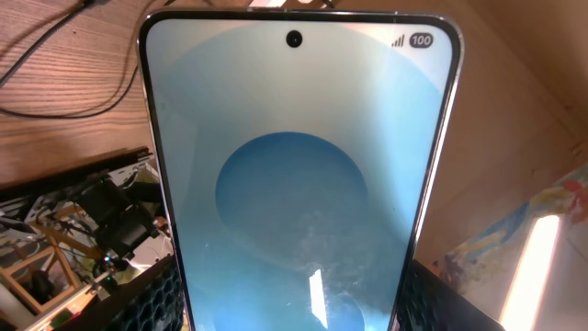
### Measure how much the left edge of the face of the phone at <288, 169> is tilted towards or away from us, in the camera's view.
3° away from us.

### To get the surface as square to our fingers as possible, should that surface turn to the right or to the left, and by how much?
Turn it 2° to the right.

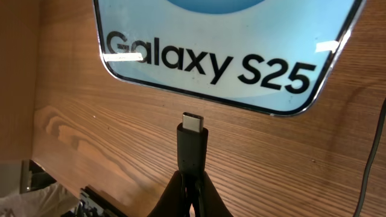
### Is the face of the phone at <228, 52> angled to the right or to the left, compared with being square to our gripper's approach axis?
To the left.

